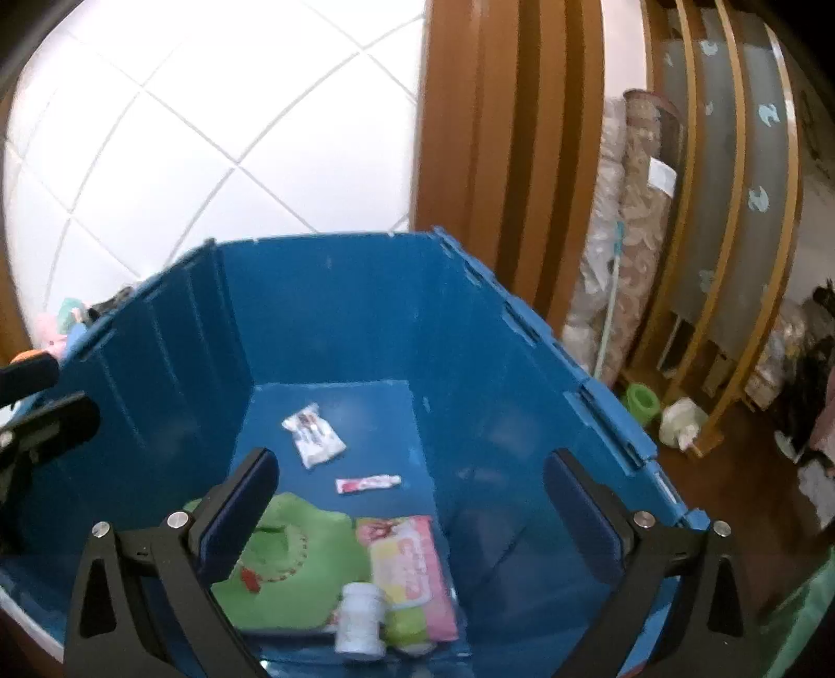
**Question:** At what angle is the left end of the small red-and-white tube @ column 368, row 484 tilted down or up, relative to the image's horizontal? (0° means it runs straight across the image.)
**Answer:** 8 degrees down

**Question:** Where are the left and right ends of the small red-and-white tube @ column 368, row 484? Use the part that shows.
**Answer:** column 335, row 488 and column 401, row 479

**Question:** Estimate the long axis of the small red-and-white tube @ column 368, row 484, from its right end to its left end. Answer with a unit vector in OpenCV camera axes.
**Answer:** [-0.97, 0.08, -0.24]

